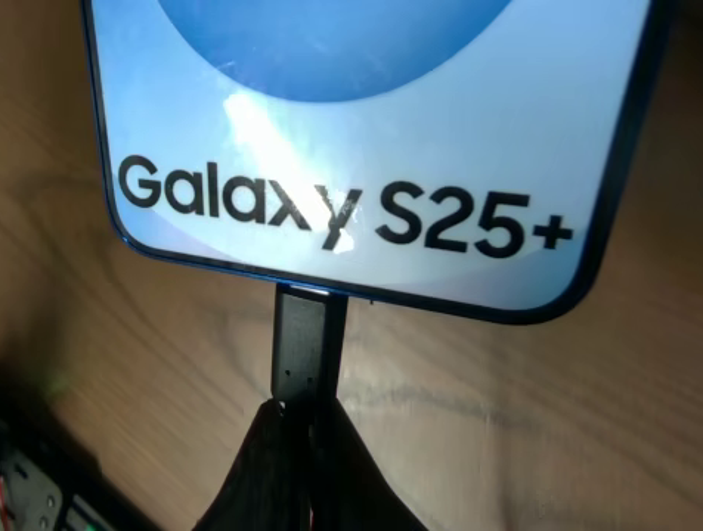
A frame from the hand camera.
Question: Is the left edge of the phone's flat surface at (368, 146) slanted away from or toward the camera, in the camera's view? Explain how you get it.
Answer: Normal (right, down, forward): (-0.23, 0.36, -0.90)
Result: Away

